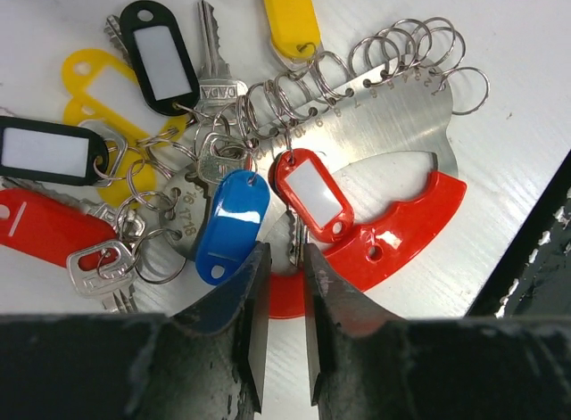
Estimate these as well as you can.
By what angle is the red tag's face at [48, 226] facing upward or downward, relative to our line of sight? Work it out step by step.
Normal (right, down, forward): x=0.22, y=0.03, z=-0.97
Result: down by 4°
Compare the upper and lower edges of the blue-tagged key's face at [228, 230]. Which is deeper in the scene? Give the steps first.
Normal (right, down, forward): x=0.27, y=0.10, z=-0.96
Result: lower
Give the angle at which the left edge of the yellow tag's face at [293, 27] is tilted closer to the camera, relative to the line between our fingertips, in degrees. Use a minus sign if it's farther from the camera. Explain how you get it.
Normal (right, down, forward): x=0.22, y=0.01, z=-0.98
Line between the fingertips: x=1.00, y=-0.01, z=-0.01
Result: 13
